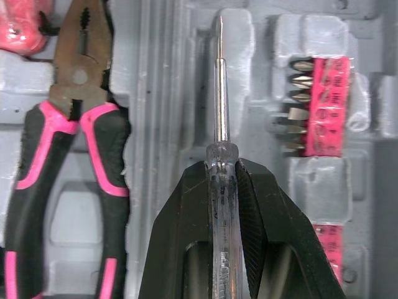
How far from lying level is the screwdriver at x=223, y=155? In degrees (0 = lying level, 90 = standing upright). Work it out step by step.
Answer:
Ends: upper x=218, y=16; lower x=227, y=298
Axis, lower to upper (right, down, forward): [-0.01, -0.98, 0.21]
Up: [0.00, -0.04, -1.00]
Result: 10°.
